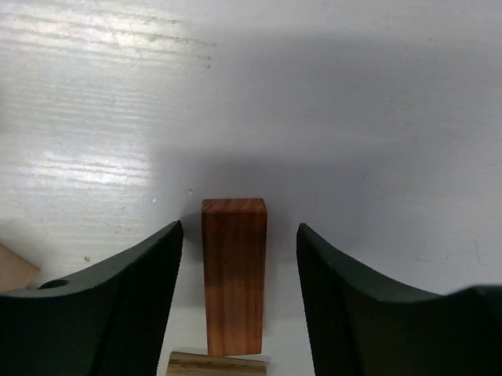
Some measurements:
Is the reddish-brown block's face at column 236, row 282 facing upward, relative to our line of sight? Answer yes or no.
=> no
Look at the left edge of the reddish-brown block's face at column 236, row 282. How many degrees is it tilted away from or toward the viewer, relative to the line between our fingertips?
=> 5° toward
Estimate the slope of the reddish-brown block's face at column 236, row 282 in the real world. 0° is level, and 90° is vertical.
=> 0°
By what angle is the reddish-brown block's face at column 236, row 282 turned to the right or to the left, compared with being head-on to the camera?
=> 3° right
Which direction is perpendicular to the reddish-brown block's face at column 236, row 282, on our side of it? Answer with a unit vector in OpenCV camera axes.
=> x=0.08, y=0.35, z=-0.93
